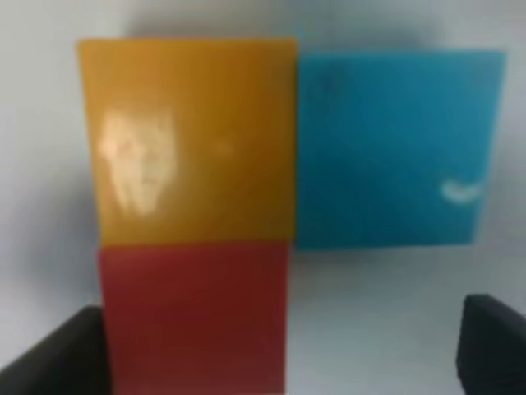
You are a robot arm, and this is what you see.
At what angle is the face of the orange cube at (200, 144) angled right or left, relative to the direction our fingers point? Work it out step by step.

Normal (right, down, forward): (0.09, 0.27, -0.96)
Fingers: (-0.03, -0.38, 0.92)
Result: Right by 3°

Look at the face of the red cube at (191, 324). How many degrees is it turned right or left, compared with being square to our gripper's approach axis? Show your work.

Normal (right, down, forward): (0.09, 0.24, -0.97)
Fingers: (-0.03, -0.38, 0.92)
Result: Right by 3°

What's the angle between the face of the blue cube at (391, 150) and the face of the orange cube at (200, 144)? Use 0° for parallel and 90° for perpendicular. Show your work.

Normal (right, down, forward): (0.09, 0.27, -0.96)
Other normal: (0.09, 0.27, -0.96)
Result: 0°

